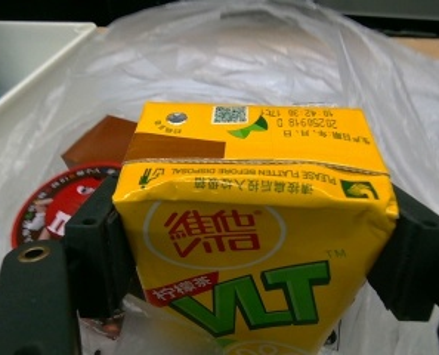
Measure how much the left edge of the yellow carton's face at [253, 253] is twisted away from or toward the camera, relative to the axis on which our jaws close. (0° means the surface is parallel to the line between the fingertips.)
Away from the camera by 4 deg.
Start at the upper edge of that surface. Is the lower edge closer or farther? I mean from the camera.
Farther.
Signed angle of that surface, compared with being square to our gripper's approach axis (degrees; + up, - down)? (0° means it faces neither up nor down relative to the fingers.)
-16
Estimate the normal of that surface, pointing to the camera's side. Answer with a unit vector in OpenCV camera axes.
(-0.06, 0.55, -0.83)
